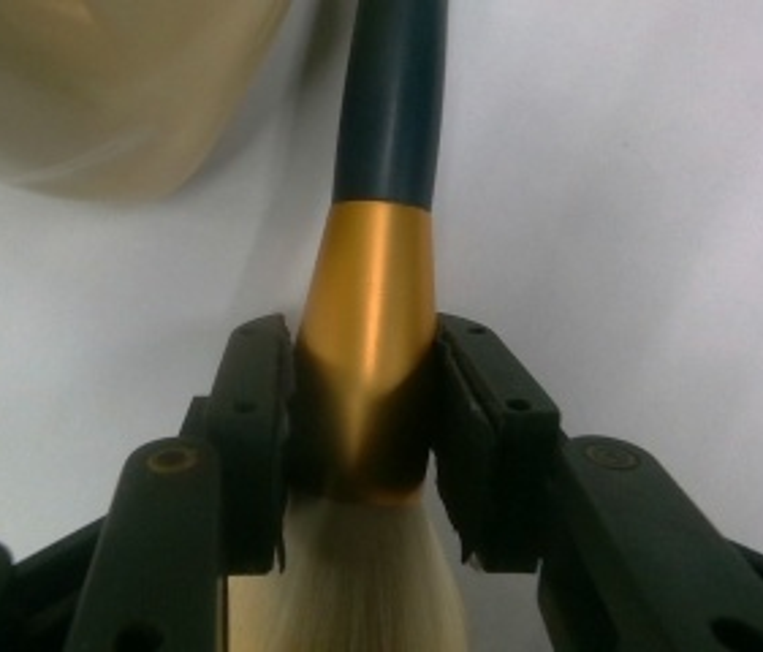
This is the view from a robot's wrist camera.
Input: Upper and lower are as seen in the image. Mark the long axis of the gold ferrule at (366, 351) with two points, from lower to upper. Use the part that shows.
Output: (359, 501) and (373, 203)
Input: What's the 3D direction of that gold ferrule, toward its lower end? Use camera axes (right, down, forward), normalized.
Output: (-0.04, 1.00, -0.07)
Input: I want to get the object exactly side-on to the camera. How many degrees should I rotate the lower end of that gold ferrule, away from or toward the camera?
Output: turn it away from the camera by 1°
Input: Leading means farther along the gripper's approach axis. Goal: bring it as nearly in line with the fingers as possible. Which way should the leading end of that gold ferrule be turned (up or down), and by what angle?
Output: turn it down by 69°
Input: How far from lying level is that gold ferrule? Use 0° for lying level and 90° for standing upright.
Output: 6°
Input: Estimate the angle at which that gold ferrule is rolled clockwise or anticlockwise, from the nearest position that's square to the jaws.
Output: clockwise by 3°
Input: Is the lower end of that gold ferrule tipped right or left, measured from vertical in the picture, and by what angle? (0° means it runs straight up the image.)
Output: left by 3°
